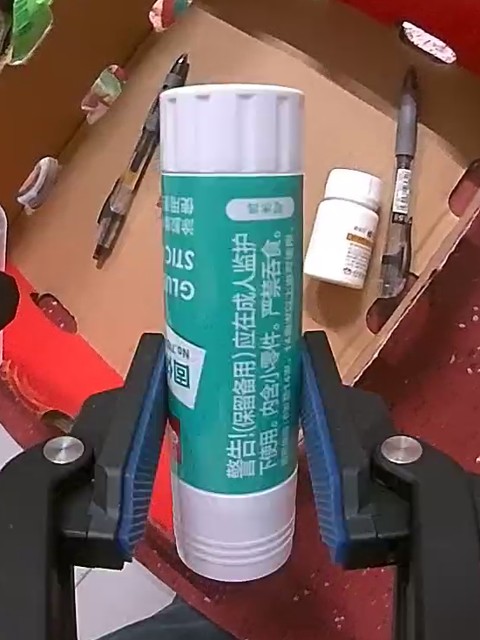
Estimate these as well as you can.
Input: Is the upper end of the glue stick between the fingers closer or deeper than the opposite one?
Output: Closer
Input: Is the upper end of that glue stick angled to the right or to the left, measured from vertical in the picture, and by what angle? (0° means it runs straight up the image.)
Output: 0 degrees
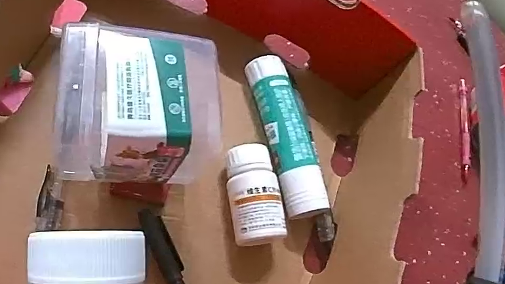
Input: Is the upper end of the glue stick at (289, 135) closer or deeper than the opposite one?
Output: Deeper
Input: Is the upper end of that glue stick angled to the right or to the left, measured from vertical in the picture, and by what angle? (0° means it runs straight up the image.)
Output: Left by 16 degrees
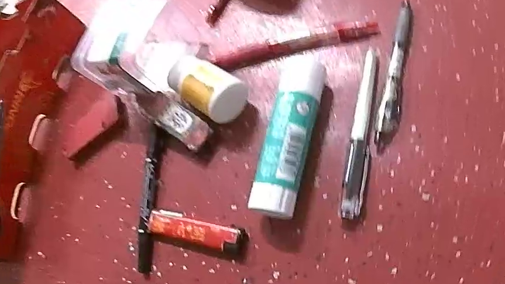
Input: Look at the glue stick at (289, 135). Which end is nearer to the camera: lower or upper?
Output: Lower
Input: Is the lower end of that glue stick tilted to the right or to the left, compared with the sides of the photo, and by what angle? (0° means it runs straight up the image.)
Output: Left by 14 degrees
